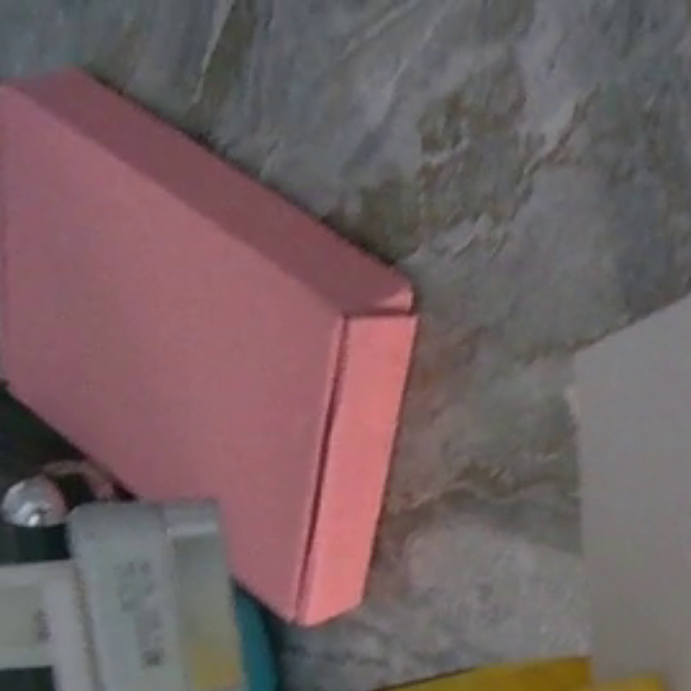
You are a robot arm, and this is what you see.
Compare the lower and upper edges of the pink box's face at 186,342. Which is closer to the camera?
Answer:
upper
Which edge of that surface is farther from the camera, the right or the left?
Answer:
left
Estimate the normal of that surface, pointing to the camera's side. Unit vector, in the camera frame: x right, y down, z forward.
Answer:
x=-0.78, y=0.10, z=-0.61
